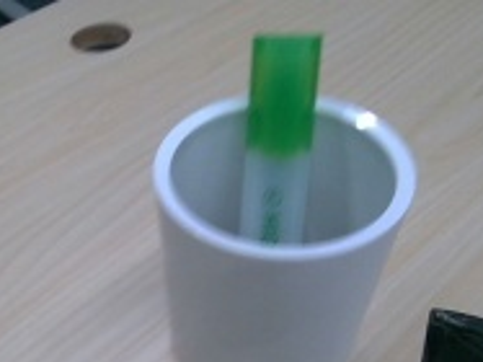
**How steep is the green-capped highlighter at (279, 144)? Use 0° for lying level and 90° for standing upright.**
85 deg

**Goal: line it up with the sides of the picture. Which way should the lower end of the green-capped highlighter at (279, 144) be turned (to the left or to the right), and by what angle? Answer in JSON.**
{"turn": "right", "degrees": 5}

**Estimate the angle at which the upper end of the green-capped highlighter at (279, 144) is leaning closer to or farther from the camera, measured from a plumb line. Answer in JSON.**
{"direction": "farther", "degrees": 5}

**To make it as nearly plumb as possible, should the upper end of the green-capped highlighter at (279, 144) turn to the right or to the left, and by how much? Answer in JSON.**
{"turn": "right", "degrees": 1}

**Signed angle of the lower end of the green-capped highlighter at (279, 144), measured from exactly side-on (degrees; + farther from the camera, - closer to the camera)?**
31

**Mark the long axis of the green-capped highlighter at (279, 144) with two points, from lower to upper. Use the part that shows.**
(270, 244) and (289, 34)

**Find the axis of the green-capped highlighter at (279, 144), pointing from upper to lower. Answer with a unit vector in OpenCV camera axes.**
x=-0.02, y=0.83, z=0.55

